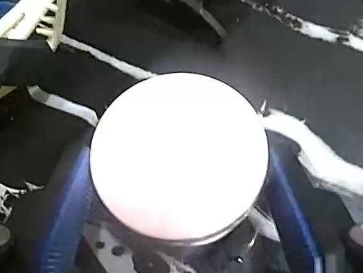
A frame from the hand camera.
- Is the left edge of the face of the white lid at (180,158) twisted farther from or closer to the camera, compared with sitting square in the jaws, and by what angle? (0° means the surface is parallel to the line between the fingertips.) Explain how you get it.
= Normal (right, down, forward): [-0.09, -0.36, -0.93]
Line between the fingertips: [1.00, 0.00, 0.01]
Result: farther by 6 deg
